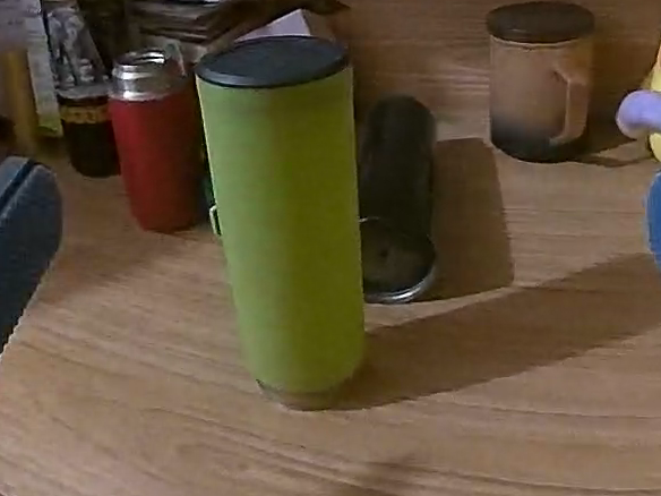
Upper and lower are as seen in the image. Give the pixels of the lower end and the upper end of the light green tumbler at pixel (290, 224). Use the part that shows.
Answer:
(312, 408) and (273, 37)
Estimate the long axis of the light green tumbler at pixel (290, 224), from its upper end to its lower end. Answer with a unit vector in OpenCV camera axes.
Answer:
[0.06, 0.83, 0.55]
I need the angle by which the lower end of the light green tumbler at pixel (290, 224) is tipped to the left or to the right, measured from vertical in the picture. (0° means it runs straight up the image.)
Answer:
6° to the right.
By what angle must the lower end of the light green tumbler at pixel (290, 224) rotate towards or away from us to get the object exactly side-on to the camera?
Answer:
Turn it 34° towards us.
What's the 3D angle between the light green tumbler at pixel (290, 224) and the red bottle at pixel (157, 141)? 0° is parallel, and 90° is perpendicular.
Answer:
4°.
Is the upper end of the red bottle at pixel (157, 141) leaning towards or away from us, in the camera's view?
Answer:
Towards us.
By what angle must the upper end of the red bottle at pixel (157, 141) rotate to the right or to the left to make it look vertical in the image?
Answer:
Turn it 8° to the right.
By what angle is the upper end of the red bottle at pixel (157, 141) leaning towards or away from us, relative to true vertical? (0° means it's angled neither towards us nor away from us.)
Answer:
4° away from us.
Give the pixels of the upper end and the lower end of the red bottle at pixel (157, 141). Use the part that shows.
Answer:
(145, 50) and (172, 231)
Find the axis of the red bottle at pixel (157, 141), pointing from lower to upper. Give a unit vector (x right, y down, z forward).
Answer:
[-0.07, -0.87, -0.49]
